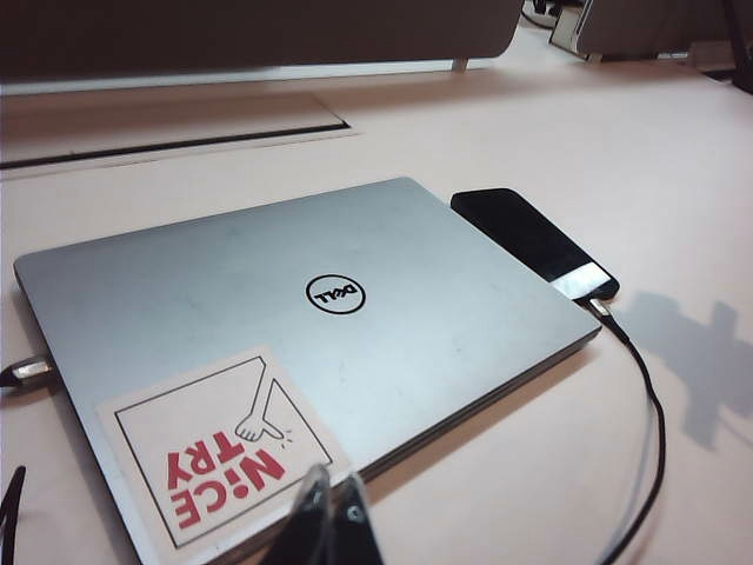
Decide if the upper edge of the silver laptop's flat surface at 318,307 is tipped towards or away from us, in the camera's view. Away
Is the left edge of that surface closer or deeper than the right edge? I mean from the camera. Closer
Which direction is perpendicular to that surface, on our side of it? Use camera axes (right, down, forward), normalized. x=0.19, y=-0.77, z=-0.61
